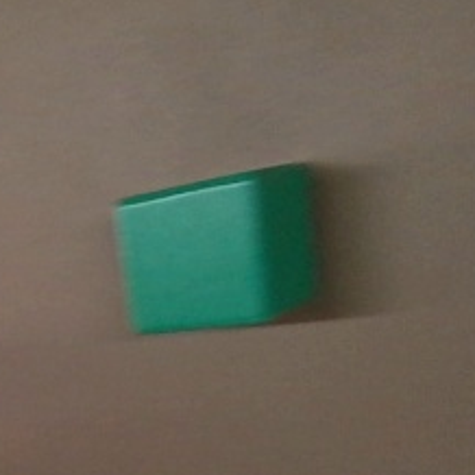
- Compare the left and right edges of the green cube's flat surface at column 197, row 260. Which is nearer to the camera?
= right
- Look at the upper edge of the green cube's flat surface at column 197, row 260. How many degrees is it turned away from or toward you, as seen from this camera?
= 6° toward
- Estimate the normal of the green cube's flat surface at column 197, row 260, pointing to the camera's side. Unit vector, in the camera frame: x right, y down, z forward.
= x=-0.33, y=0.08, z=-0.94
